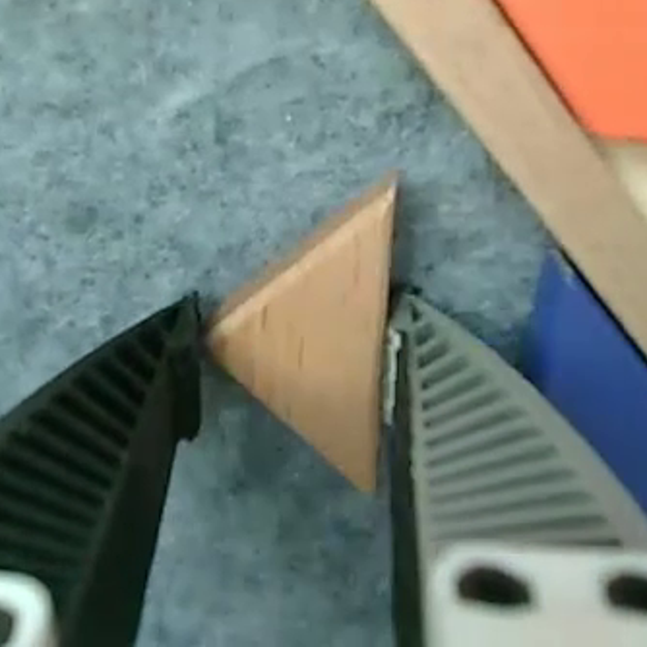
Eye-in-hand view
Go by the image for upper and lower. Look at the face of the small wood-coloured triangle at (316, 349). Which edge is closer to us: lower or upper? the upper edge
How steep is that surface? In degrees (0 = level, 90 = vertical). 3 degrees
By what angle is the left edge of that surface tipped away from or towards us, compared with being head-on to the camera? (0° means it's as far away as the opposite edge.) 0 degrees
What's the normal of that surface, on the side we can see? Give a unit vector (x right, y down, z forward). x=0.01, y=0.53, z=-0.85
